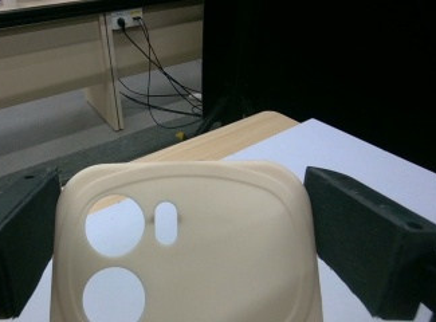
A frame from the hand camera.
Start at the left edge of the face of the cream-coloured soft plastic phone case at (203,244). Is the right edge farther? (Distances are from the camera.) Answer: Yes.
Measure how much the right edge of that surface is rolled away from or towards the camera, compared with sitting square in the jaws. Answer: Towards by 1°.
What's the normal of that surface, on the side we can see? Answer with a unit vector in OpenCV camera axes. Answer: [0.19, -0.05, -0.98]
